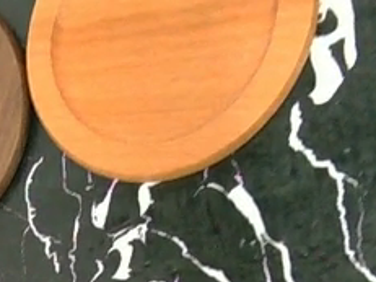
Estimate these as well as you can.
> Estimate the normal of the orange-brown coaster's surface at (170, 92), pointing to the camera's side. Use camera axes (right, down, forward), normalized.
(-0.21, -0.27, -0.94)
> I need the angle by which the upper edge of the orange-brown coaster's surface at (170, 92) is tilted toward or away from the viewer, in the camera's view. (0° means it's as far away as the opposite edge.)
away from the viewer by 20°
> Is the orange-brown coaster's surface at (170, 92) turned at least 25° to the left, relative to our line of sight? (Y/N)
N
